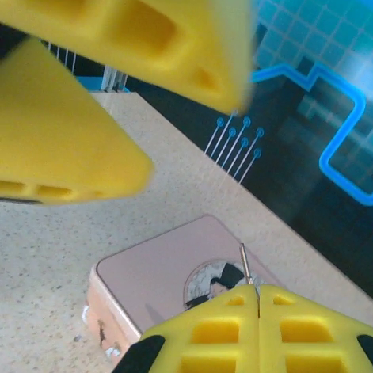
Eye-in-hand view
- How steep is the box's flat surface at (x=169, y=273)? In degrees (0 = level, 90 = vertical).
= 0 degrees
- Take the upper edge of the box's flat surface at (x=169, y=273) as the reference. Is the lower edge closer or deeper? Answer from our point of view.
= closer
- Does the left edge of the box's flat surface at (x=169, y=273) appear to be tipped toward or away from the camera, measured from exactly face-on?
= toward the camera
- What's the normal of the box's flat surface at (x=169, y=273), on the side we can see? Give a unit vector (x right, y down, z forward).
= x=0.33, y=-0.73, z=-0.60
